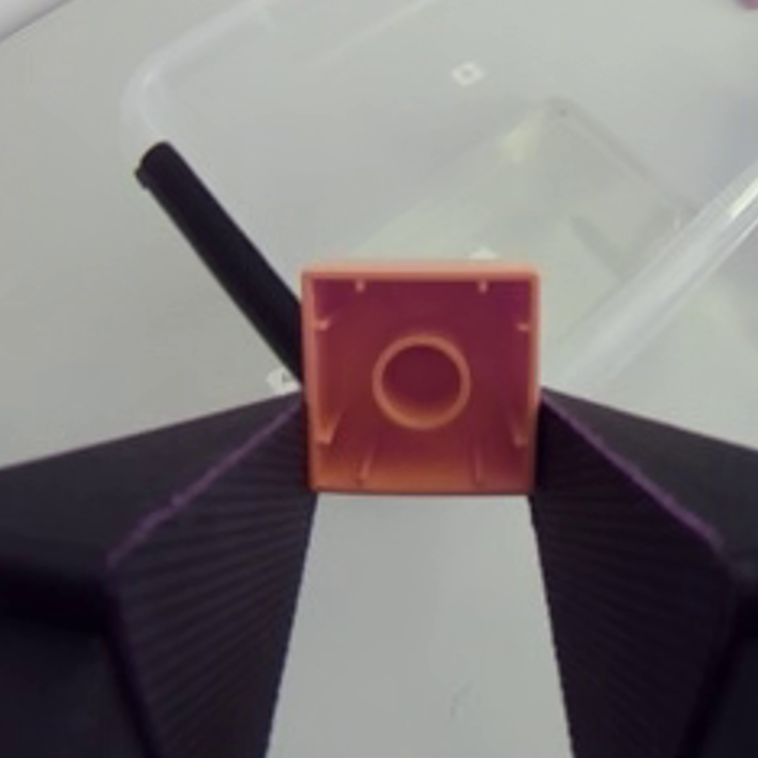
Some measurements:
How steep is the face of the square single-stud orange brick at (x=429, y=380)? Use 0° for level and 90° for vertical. 26 degrees
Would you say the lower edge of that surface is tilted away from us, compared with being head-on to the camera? yes
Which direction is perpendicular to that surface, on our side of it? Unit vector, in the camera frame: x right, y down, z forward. x=-0.06, y=0.15, z=-0.99
